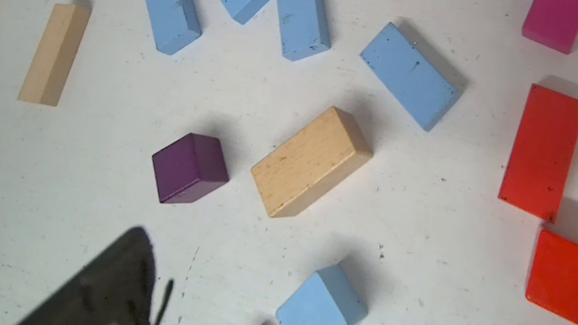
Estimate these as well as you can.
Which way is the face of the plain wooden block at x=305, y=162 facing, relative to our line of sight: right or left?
Left.
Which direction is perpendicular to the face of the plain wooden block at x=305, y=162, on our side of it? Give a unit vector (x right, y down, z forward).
[-0.45, -0.08, -0.89]
